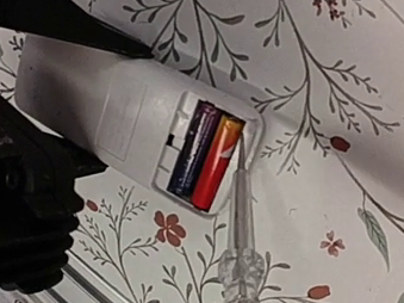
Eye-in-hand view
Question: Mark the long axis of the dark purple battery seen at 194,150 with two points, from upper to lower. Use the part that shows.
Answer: 212,104 and 178,195

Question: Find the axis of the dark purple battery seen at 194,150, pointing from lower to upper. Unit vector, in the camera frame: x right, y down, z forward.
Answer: x=0.34, y=-0.89, z=-0.32

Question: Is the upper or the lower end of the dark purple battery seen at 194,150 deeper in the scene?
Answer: The lower end

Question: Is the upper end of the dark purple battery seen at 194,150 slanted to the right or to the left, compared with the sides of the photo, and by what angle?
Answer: 20° to the right

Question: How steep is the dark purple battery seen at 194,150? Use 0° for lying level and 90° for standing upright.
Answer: 0°

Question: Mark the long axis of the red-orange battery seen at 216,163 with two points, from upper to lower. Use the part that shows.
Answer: 233,117 and 199,208

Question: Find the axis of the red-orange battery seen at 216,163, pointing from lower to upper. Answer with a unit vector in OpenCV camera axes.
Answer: x=0.33, y=-0.90, z=-0.30

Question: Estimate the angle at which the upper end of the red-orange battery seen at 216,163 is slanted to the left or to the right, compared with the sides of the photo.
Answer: 21° to the right

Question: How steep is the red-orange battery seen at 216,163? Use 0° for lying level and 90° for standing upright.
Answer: 1°

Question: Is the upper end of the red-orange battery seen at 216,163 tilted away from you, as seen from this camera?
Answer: No

